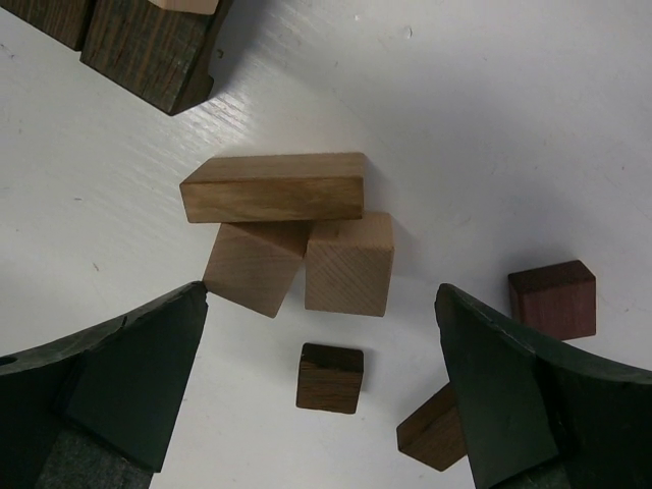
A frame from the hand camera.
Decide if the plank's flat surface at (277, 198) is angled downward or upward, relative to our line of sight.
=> Down.
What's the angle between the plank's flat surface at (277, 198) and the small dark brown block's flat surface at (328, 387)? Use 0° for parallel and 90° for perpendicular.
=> 0 degrees.
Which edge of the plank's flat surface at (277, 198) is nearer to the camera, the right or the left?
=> Right.
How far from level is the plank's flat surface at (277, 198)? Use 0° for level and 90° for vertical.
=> 2 degrees.
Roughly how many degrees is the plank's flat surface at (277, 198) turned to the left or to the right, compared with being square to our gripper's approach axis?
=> 4 degrees left.
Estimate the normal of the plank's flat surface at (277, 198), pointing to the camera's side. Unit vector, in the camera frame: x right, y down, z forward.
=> (-0.09, 0.44, -0.89)
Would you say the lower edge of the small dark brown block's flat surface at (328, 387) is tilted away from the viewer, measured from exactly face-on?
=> Yes.
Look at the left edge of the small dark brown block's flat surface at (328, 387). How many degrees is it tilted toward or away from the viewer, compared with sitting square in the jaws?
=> 3 degrees away.
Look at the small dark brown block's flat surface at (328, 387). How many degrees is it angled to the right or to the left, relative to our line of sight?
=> 7 degrees left.
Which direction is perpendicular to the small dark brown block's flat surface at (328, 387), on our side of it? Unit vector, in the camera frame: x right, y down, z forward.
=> (-0.09, 0.43, -0.90)
